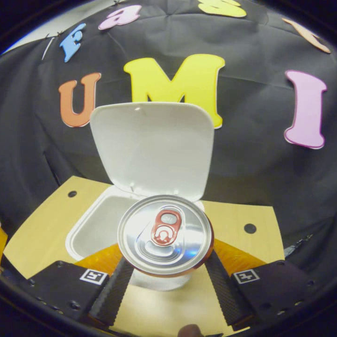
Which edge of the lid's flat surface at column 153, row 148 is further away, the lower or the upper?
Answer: The lower edge
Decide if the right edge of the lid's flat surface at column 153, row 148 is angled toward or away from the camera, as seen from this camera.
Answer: Toward the camera
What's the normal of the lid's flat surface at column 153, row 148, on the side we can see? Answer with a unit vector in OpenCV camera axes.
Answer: [-0.28, 0.60, -0.75]
